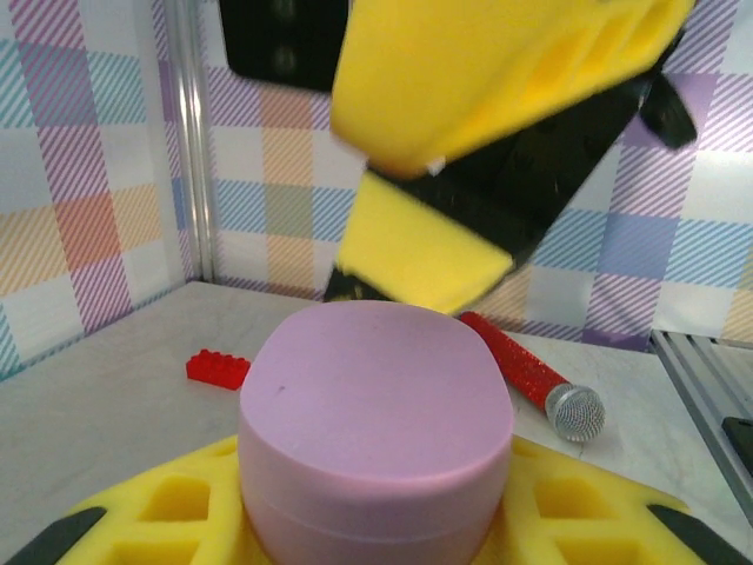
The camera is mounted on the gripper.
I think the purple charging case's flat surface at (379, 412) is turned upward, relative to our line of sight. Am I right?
yes

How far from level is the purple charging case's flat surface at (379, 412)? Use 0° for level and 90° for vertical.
4 degrees

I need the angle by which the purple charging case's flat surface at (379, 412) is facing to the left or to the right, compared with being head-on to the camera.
right by 6 degrees

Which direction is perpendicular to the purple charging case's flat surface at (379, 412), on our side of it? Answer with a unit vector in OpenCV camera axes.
x=0.06, y=-0.91, z=-0.41

